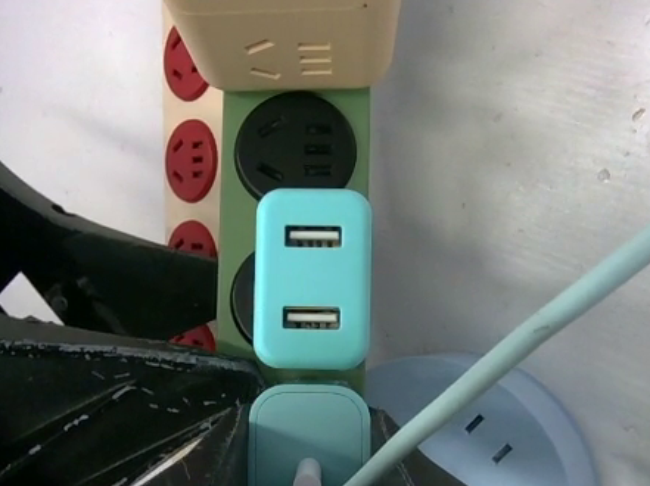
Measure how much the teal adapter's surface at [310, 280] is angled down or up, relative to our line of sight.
up by 8 degrees
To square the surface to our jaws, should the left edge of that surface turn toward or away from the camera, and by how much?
turn it toward the camera by 3 degrees
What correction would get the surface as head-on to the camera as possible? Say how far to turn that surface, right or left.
turn it right by 4 degrees
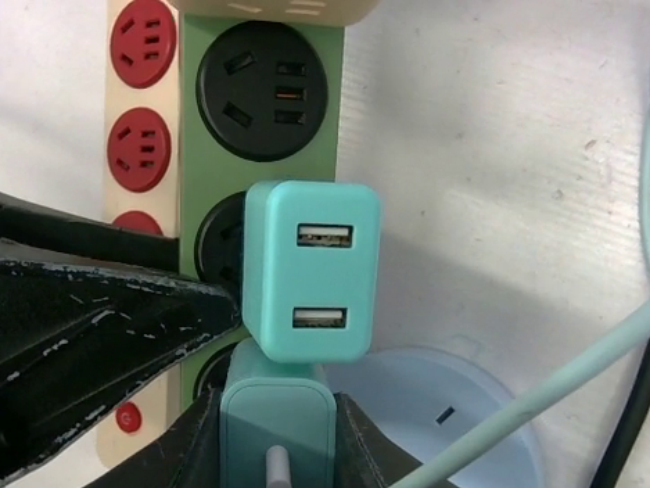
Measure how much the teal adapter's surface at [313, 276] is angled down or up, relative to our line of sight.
down by 4 degrees
